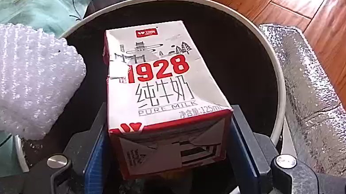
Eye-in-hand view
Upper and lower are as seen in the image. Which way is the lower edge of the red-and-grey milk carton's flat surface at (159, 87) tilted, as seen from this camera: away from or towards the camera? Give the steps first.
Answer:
Normal (right, down, forward): [-0.07, -0.73, -0.68]
Result: Towards
